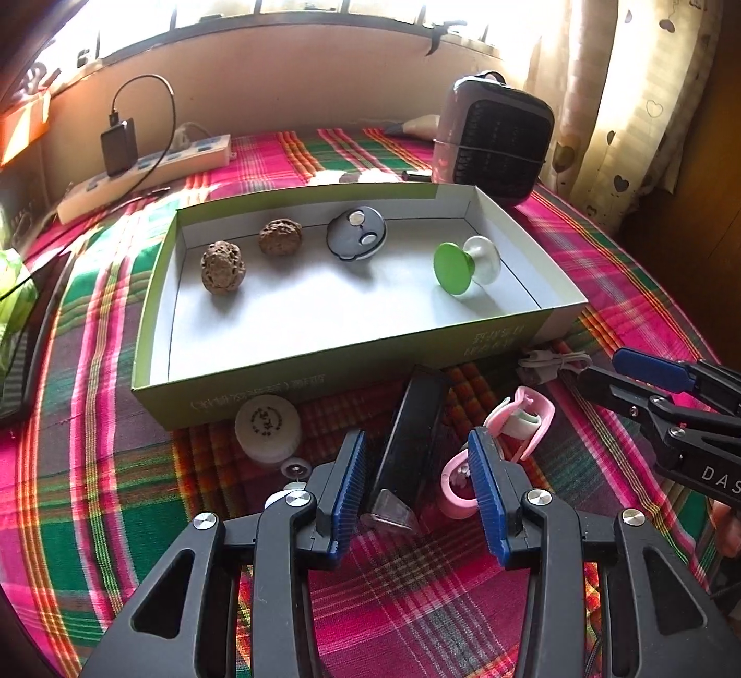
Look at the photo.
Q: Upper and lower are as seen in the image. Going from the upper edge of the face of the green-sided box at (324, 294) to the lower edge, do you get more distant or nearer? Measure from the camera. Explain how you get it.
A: Normal (right, down, forward): [0.10, -0.62, -0.78]
Result: nearer
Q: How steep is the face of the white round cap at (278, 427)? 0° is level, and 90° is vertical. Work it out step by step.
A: Normal (right, down, forward): [0.12, -0.63, -0.77]
Up: [0.10, -0.63, -0.77]
Result: 1 degree
